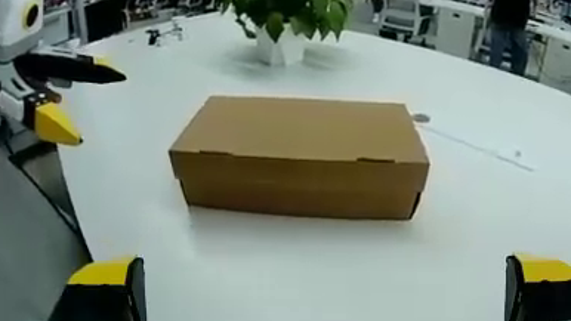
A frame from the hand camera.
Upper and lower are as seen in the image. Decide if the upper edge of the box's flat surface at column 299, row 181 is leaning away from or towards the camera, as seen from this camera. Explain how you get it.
Normal (right, down, forward): [-0.14, 0.60, -0.79]
Result: Towards
